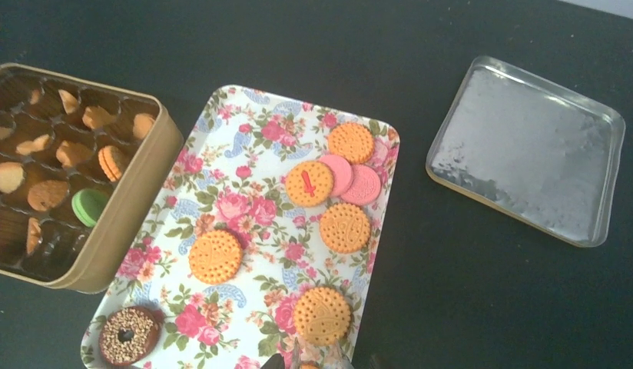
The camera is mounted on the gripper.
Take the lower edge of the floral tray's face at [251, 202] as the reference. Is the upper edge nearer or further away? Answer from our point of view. Further away.
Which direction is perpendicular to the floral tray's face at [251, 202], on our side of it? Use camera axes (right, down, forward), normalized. x=0.01, y=-0.42, z=-0.91
